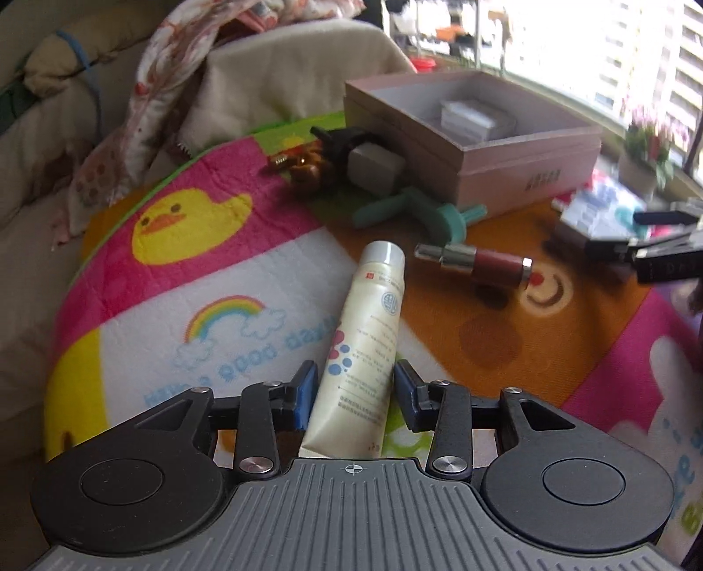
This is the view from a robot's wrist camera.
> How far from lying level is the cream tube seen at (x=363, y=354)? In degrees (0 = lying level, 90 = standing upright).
3°.
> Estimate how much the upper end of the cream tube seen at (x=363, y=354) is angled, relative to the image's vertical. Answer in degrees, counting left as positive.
-11
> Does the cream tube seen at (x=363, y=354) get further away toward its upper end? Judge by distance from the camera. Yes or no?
Yes.
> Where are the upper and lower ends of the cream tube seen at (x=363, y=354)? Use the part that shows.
(x=384, y=241) and (x=340, y=465)
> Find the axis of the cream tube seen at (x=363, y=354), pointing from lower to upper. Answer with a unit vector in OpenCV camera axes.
x=0.18, y=-0.72, z=0.67
